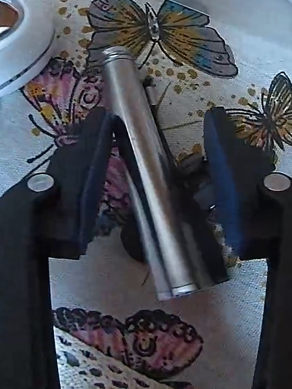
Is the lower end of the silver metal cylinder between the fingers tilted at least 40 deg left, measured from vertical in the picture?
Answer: Nope
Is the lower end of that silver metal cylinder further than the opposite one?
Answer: Nope
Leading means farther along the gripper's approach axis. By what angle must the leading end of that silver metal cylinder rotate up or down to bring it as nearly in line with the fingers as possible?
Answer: Turn it 34 deg down
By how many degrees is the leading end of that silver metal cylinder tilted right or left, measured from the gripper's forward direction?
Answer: 17 deg left
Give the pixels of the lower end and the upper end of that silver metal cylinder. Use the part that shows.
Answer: (183, 295) and (116, 46)
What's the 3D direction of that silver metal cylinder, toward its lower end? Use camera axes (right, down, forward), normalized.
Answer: [0.24, 0.94, -0.25]
